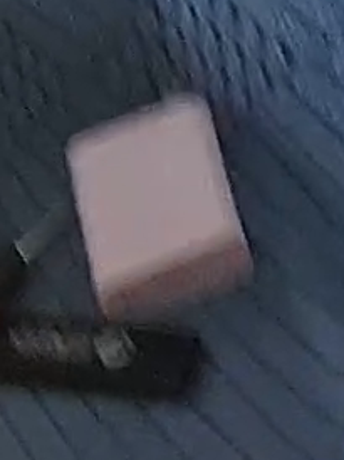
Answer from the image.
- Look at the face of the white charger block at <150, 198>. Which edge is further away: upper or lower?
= the upper edge
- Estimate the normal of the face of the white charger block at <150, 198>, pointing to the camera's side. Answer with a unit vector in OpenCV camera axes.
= x=-0.22, y=-0.46, z=-0.86
